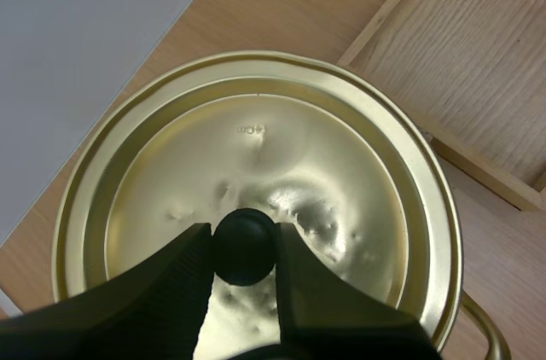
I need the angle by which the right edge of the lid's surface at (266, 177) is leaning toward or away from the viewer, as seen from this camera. 7 degrees toward
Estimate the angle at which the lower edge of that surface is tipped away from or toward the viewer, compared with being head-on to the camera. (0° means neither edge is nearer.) 2 degrees toward
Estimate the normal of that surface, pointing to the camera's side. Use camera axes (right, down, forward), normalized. x=-0.11, y=-0.02, z=-0.99
